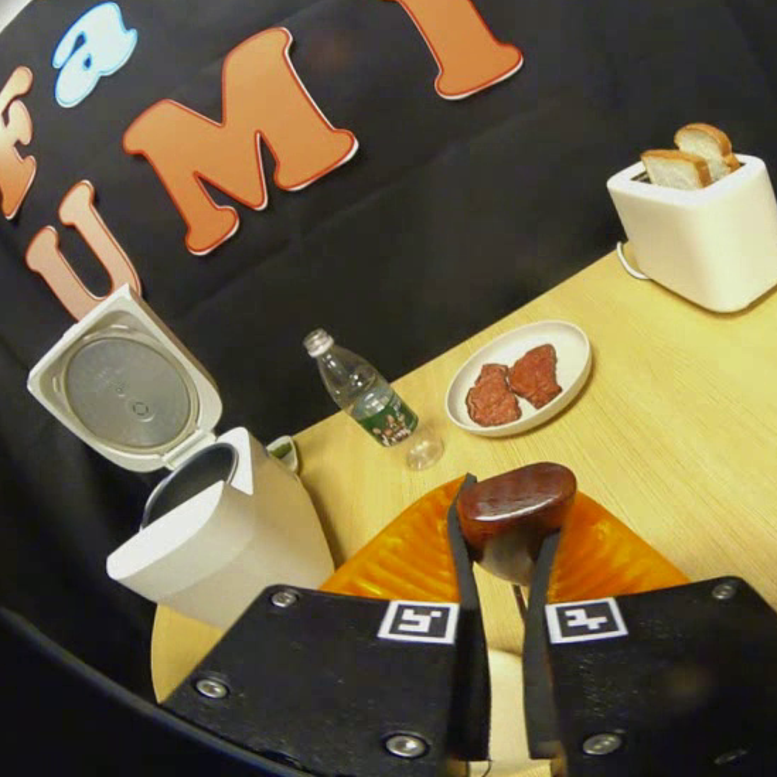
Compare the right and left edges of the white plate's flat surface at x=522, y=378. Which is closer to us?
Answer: right
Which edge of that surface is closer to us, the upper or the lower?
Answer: lower
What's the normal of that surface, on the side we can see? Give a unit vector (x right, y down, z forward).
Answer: x=-0.59, y=-0.65, z=-0.47
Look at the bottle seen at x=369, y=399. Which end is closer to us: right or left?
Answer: left
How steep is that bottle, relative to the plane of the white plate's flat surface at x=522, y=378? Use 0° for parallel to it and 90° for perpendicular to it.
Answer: 82 degrees
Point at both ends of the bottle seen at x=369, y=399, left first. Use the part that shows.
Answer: x=307, y=335 and x=434, y=461
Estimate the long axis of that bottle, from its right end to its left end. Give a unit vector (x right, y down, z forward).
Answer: x=-0.61, y=-0.72, z=-0.35
